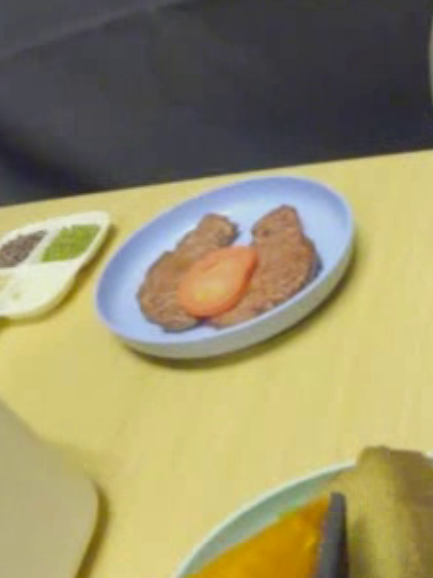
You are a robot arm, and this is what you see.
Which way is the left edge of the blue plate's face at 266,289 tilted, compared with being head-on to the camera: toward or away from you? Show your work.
Normal (right, down, forward): [-0.39, -0.71, -0.58]
Result: away
